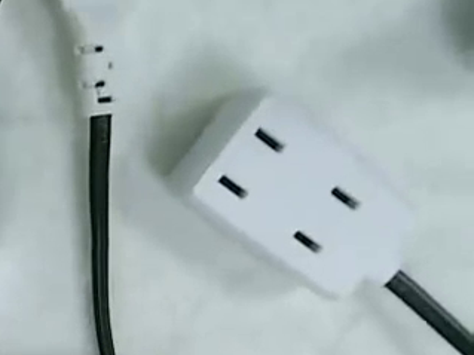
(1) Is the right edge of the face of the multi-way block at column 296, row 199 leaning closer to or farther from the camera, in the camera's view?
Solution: farther
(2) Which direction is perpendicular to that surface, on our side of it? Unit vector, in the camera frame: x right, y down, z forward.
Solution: x=0.30, y=0.09, z=-0.95
